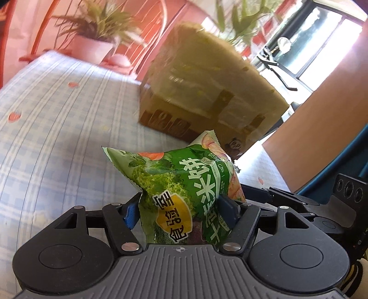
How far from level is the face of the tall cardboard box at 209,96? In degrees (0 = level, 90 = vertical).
89°
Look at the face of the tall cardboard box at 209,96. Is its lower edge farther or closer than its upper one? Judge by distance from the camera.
farther
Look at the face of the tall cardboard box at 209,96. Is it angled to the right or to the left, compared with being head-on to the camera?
right
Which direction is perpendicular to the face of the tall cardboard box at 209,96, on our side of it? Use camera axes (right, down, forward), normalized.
[0.14, 0.72, -0.68]
